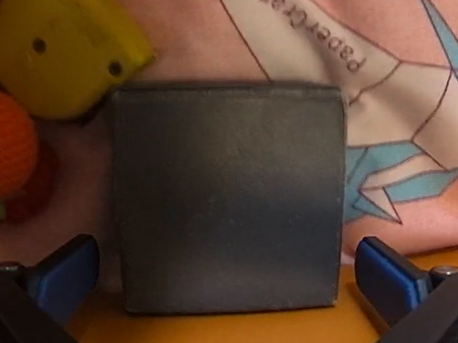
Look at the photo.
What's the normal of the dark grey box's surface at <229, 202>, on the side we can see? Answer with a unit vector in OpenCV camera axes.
x=0.08, y=0.17, z=-0.98
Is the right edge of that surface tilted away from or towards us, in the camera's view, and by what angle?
Away from us by 5°.
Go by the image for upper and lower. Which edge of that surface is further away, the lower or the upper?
The lower edge.
